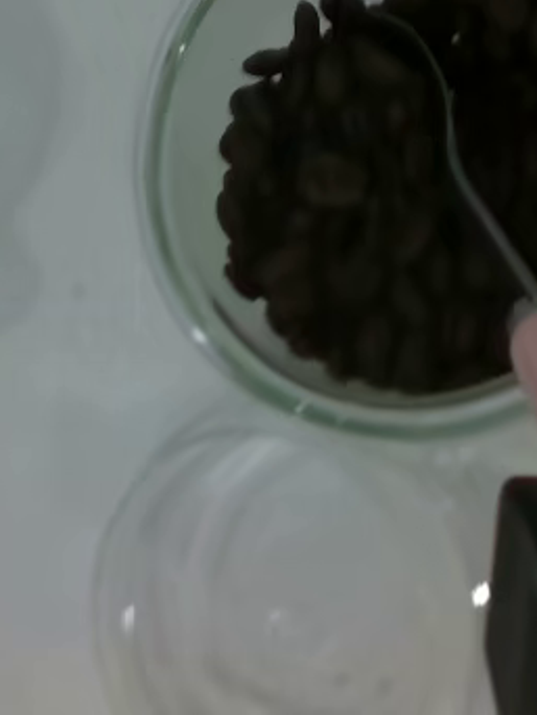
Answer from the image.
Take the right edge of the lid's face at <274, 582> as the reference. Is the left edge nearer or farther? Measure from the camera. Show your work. Normal (right, down, forward): (-0.44, -0.03, -0.90)
Result: Farther.
